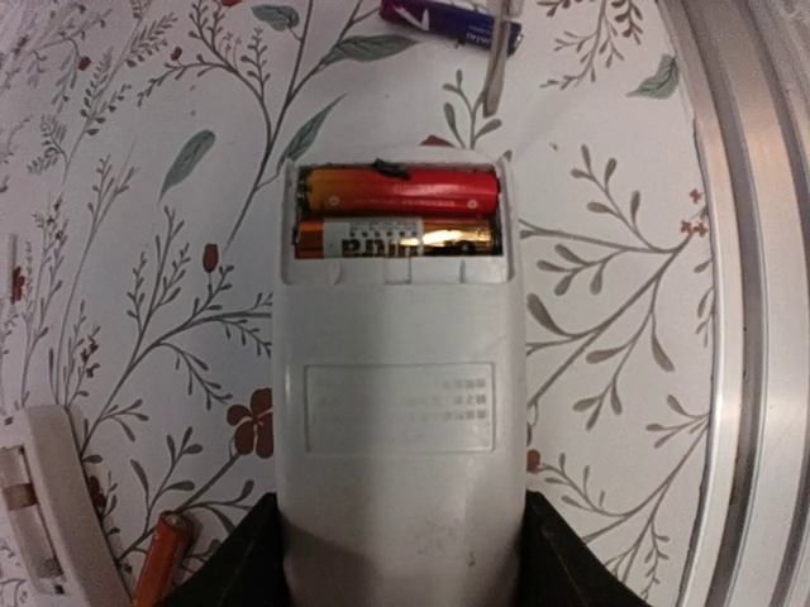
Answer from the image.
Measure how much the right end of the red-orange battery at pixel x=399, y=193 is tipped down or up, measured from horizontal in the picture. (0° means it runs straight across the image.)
down by 1 degree
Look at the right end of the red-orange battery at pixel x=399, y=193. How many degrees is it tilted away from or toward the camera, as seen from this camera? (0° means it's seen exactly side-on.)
away by 1 degree
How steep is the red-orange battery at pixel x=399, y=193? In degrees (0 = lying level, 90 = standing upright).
8 degrees
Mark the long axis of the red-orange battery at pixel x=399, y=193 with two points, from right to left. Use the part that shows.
x=498, y=196 and x=300, y=193
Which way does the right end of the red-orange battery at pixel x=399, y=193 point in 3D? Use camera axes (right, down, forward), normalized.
(1.00, 0.01, 0.03)
